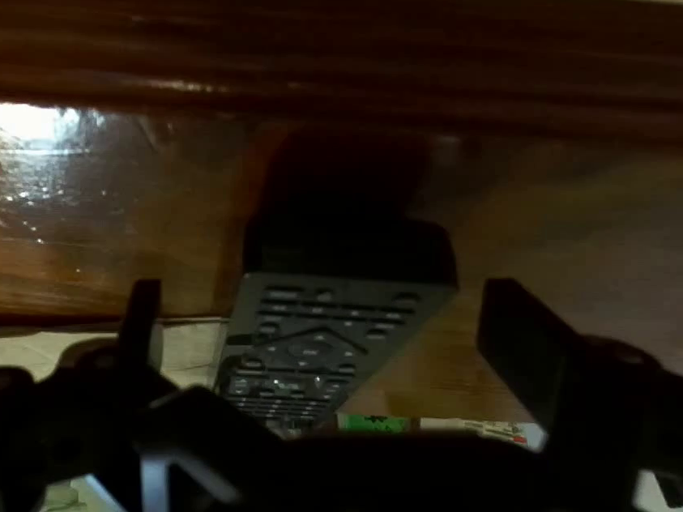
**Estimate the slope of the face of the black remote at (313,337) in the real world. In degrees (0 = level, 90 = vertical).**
3 degrees

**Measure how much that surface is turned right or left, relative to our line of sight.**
Right by 1 degree

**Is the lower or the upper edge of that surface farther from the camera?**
Lower

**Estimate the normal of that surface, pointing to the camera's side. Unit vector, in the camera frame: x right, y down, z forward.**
[0.04, 0.86, -0.51]

